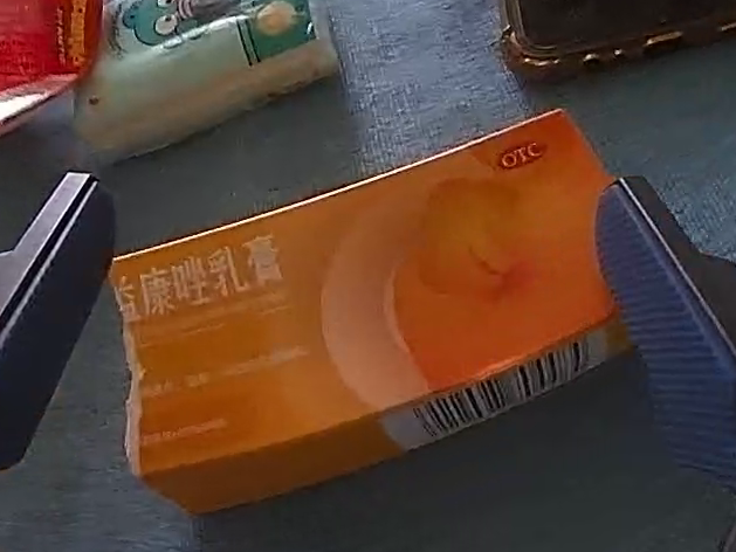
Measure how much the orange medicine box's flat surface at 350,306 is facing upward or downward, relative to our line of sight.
23° up.
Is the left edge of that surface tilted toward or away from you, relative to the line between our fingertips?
Away.
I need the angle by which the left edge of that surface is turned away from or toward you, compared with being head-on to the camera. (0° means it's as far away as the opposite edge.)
12° away.
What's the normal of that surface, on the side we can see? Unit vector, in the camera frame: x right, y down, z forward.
[-0.18, -0.43, -0.89]
